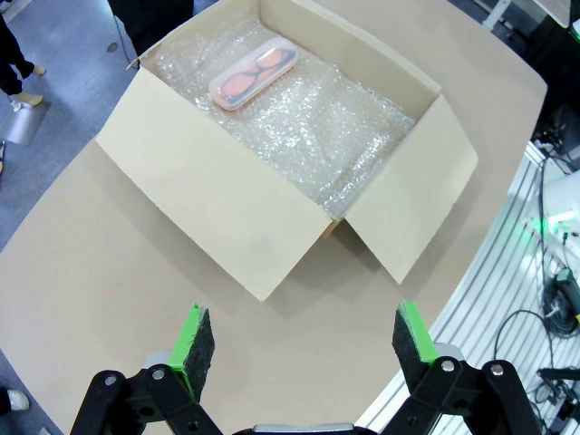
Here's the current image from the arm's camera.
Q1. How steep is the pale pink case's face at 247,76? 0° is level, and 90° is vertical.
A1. 1°

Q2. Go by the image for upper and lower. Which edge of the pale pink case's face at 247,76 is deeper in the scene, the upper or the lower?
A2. the upper edge

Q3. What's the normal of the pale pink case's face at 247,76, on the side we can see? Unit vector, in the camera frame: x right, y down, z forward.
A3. (0.07, -0.28, -0.96)

